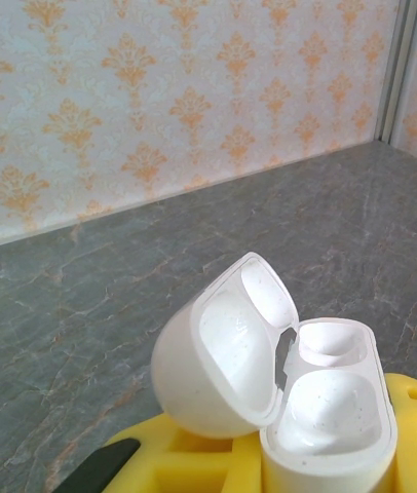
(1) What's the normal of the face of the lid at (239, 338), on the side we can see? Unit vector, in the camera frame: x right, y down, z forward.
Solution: x=0.67, y=-0.52, z=-0.52
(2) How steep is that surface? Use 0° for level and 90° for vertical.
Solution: 46 degrees
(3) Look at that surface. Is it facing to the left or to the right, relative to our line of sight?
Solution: right
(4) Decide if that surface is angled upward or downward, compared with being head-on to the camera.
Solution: up
